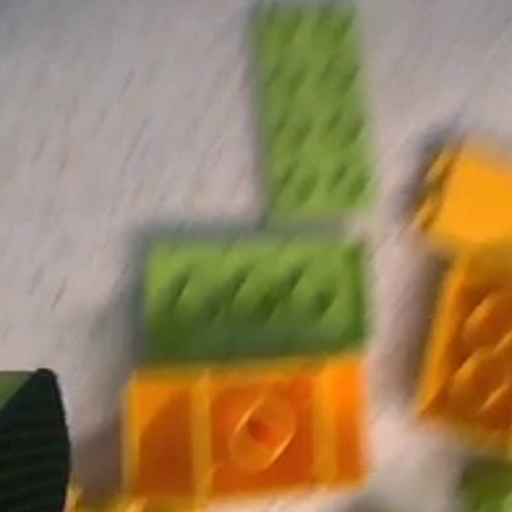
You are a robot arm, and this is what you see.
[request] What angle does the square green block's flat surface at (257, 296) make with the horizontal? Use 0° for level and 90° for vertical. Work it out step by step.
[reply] Normal (right, down, forward): (0.21, -0.04, -0.98)
Up: (0.19, -0.04, -0.98)
Result: 1°
